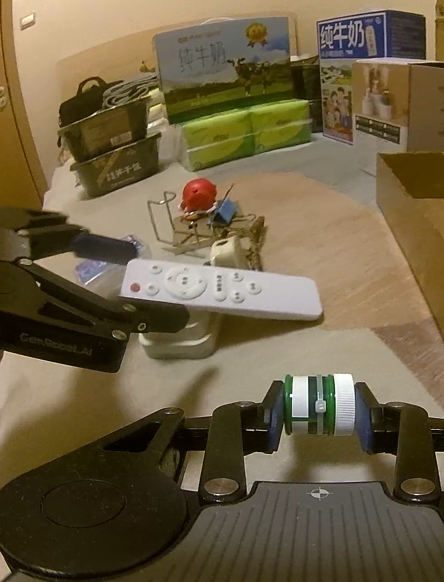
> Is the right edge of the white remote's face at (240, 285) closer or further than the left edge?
further
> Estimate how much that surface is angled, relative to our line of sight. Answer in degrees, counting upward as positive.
38
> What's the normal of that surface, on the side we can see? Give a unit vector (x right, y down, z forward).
[0.18, -0.59, -0.79]
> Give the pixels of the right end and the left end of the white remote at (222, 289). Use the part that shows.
(323, 303) and (122, 275)
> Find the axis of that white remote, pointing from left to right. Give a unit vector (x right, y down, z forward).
[0.98, 0.14, 0.11]
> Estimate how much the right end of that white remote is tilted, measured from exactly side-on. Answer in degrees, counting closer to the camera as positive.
-7
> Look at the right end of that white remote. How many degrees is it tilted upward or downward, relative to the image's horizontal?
8 degrees downward
